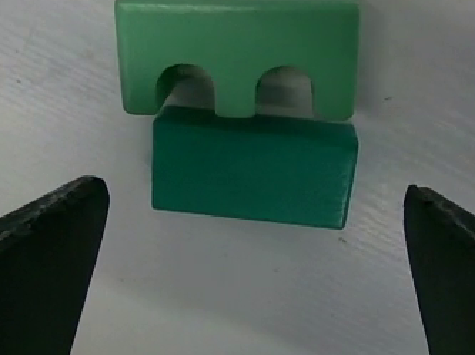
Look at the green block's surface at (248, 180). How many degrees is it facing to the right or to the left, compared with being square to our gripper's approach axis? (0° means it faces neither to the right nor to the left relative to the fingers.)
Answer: to the left by 2 degrees
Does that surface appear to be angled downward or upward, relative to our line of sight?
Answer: downward
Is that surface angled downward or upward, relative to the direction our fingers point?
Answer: upward
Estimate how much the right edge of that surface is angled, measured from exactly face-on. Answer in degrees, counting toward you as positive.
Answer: 5
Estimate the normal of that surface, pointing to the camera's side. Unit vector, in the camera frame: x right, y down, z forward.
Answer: x=-0.10, y=0.43, z=-0.90
